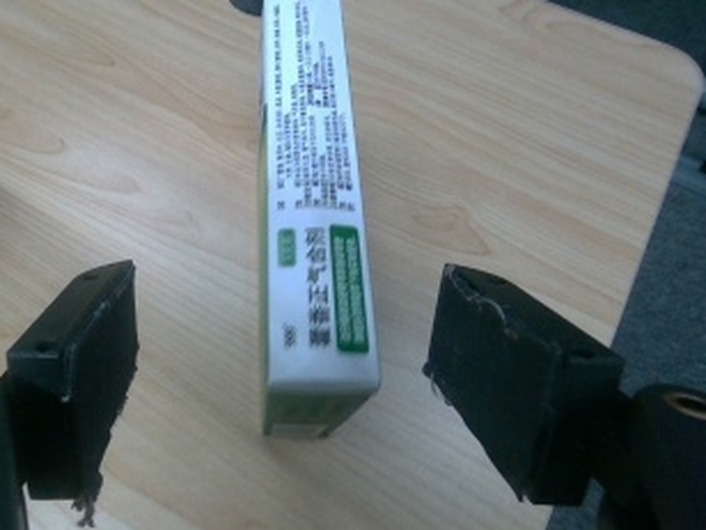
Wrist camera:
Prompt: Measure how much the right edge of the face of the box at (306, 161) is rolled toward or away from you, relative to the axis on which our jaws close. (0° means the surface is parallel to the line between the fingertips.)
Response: 3° toward

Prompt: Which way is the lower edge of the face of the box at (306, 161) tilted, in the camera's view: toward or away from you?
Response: toward

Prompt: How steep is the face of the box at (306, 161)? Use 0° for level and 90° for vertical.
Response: 2°

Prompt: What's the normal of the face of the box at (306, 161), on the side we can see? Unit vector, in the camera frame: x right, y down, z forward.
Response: [0.17, -0.42, -0.89]

